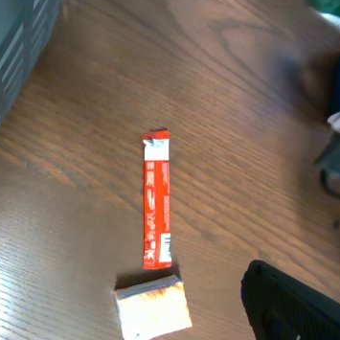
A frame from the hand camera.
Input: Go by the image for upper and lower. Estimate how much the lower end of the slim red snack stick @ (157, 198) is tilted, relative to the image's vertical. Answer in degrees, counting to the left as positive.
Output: -1
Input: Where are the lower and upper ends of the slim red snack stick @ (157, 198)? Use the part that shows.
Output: (158, 269) and (155, 131)
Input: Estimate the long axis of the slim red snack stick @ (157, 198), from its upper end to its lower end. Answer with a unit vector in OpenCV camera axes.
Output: x=0.02, y=1.00, z=-0.05
